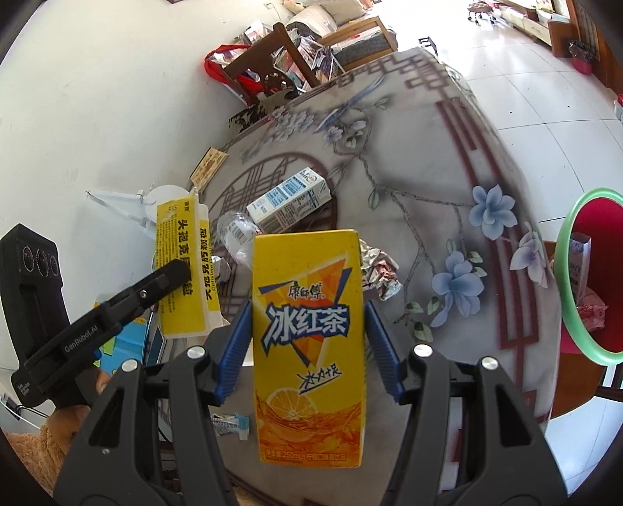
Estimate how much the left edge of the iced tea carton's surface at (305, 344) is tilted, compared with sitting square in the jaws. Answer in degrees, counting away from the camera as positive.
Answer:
7
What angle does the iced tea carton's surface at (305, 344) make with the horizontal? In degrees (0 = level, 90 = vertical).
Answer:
31°.
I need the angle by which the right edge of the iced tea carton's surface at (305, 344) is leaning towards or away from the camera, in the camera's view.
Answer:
Towards by 8°.
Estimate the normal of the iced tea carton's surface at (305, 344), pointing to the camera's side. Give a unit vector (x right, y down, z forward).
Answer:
(-0.11, -0.22, -0.97)
